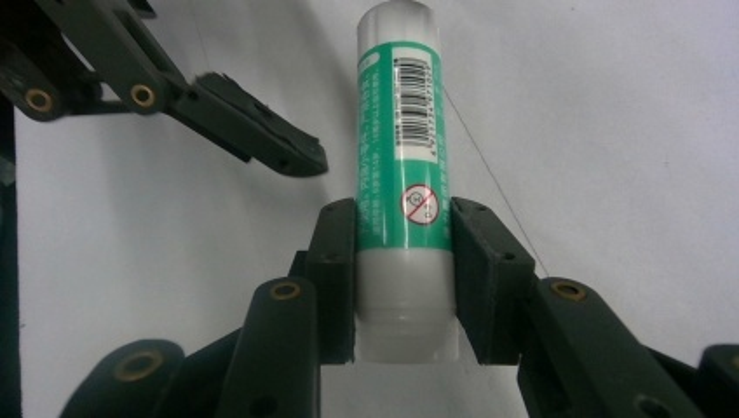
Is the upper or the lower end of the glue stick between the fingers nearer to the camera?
The lower end
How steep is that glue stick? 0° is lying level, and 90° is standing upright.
2°
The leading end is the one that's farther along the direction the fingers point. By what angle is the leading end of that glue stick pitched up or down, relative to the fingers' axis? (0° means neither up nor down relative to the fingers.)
58° up
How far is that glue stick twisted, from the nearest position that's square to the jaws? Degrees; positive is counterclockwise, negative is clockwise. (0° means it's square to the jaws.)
0
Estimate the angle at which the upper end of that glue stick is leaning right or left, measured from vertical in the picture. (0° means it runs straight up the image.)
1° left
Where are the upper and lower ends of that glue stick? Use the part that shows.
(400, 0) and (406, 361)
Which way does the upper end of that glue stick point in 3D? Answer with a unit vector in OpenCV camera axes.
[0.01, -0.97, 0.25]
